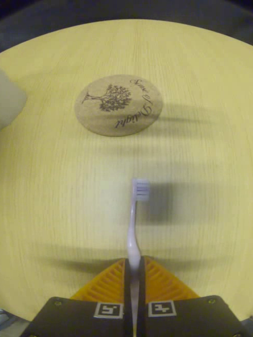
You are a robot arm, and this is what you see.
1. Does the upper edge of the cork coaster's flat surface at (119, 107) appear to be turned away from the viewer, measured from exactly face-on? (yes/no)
Yes
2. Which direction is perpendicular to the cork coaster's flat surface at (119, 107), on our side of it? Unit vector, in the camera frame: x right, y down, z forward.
(0.02, -0.18, -0.98)
